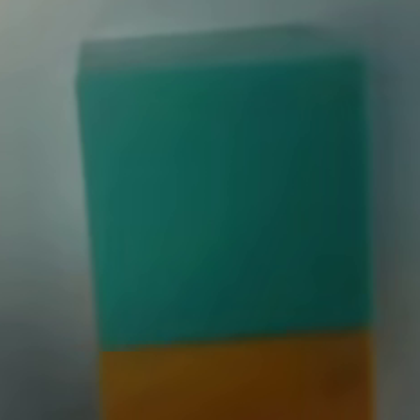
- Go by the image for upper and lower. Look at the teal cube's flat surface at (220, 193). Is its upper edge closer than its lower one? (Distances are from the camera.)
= Yes.
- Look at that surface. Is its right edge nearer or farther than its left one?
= Farther.
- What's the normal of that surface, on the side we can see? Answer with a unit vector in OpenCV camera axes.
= x=0.15, y=0.21, z=-0.97
